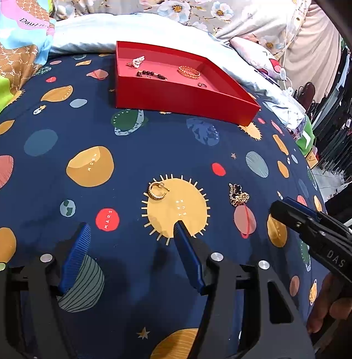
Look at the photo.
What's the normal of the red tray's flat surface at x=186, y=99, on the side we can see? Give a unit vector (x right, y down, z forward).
(0.20, 0.87, -0.46)

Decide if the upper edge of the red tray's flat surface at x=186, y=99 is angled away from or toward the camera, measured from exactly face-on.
toward the camera

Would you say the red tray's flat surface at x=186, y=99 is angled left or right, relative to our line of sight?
right

